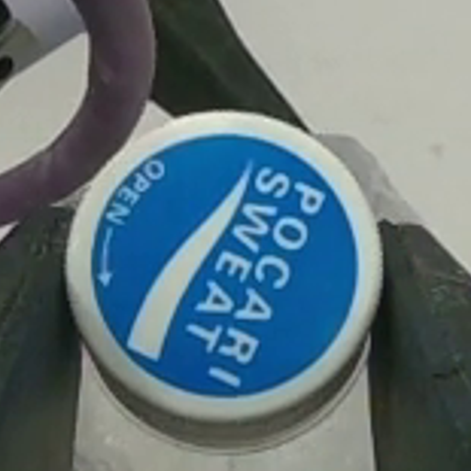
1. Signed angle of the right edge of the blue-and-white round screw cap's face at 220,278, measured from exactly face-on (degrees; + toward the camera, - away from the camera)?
-1
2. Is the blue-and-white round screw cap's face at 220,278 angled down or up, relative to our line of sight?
up
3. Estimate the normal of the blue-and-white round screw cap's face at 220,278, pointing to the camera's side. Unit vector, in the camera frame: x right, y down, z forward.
x=0.03, y=-0.27, z=-0.96
